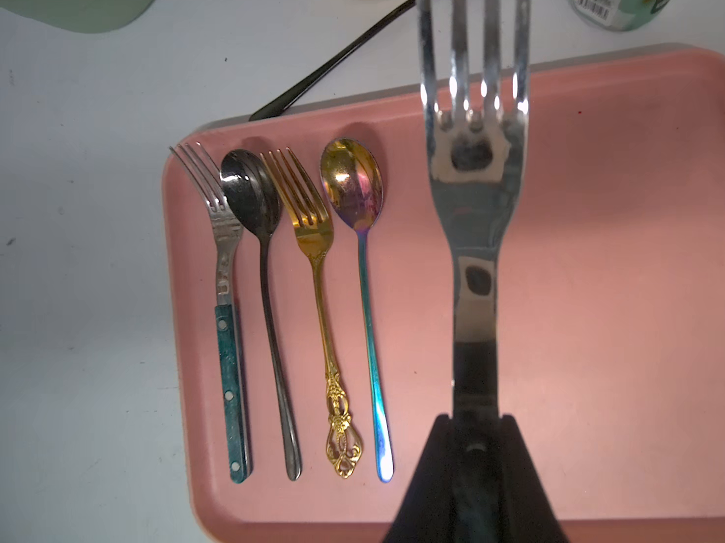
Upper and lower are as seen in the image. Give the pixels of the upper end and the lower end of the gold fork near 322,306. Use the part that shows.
297,147 and 349,476
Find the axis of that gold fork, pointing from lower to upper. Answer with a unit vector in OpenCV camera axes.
x=-0.17, y=-0.99, z=-0.03
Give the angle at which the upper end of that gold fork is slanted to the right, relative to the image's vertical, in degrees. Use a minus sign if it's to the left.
-9
